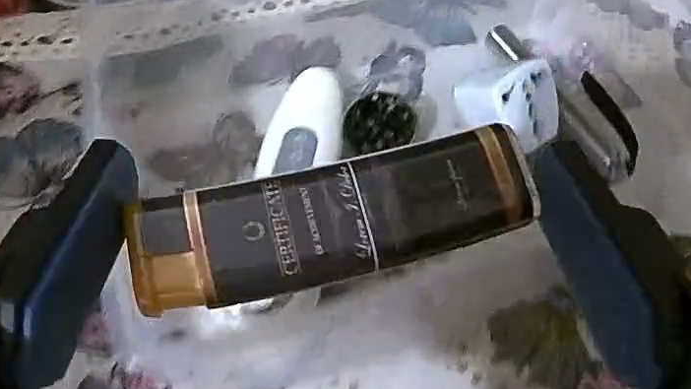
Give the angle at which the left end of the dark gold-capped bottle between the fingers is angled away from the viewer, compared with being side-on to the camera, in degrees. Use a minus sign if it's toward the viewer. -7
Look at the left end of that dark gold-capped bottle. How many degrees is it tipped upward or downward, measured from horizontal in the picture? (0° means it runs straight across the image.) down by 14°
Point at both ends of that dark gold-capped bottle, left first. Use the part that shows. 129,266 and 529,167
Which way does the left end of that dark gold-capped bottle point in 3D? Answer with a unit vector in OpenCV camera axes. x=-0.96, y=0.25, z=-0.14
